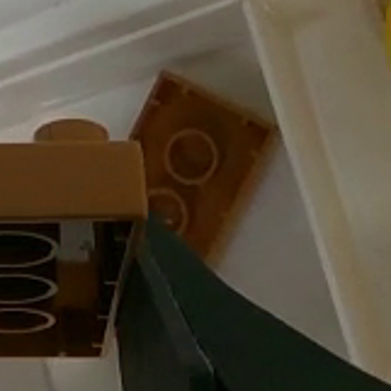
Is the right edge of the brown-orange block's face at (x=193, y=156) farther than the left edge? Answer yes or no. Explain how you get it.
Normal (right, down, forward): (-0.28, 0.04, -0.96)
Result: no
